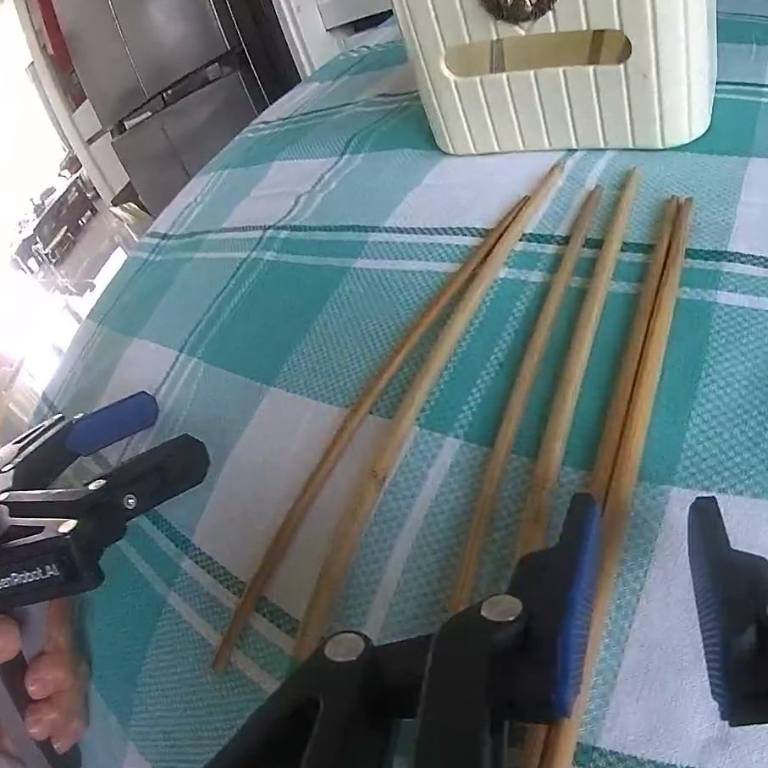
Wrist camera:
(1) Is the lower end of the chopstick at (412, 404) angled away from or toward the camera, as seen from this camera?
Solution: Toward
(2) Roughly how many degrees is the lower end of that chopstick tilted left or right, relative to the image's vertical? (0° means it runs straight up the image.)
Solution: 27 degrees left
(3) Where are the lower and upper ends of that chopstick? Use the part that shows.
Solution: (300, 662) and (561, 161)
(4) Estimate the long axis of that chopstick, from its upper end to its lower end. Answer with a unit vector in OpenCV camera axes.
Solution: (-0.48, 0.82, -0.31)
